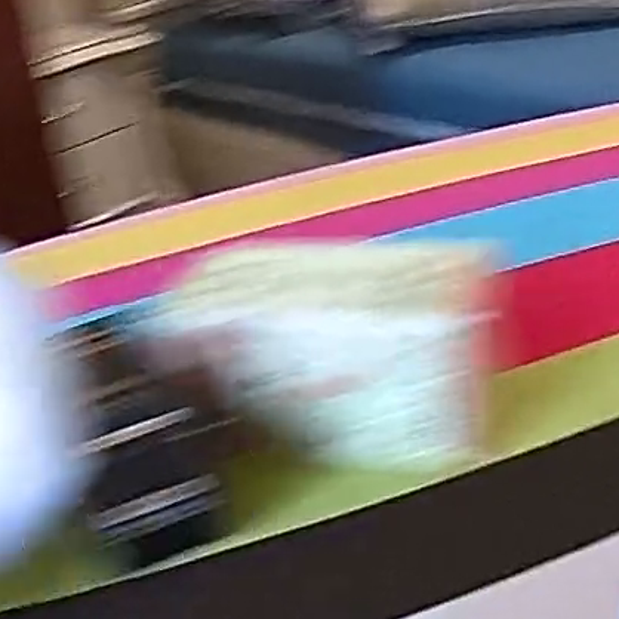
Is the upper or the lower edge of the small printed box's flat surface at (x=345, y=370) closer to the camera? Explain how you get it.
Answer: Normal (right, down, forward): (-0.26, 0.48, -0.84)
Result: upper
